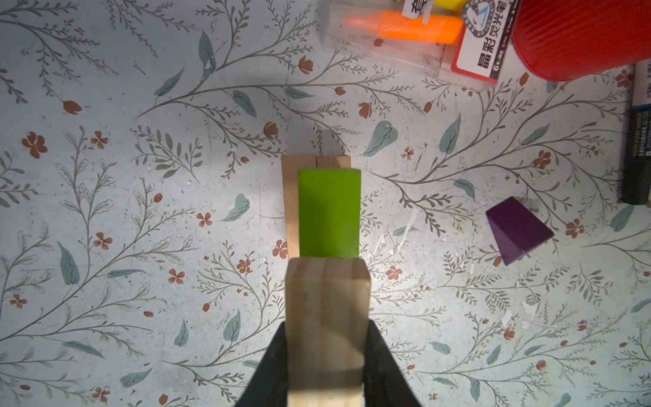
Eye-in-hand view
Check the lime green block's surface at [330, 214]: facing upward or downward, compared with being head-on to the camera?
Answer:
down
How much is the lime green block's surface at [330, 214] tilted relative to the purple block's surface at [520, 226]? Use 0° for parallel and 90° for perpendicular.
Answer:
47°
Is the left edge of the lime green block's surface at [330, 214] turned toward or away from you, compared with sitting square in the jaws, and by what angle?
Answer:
3° toward
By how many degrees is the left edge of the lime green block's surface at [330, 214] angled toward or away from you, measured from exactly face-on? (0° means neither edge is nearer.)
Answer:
5° toward
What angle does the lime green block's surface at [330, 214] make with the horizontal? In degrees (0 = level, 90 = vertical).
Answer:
1°
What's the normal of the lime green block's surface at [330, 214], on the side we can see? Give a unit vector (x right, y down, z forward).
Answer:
[0.06, 0.20, -0.98]
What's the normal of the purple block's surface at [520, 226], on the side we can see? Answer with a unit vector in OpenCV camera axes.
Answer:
[-0.29, -0.50, -0.82]
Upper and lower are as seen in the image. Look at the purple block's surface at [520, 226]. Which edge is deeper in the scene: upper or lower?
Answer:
upper
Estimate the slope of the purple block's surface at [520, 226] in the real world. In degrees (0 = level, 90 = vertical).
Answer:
47°
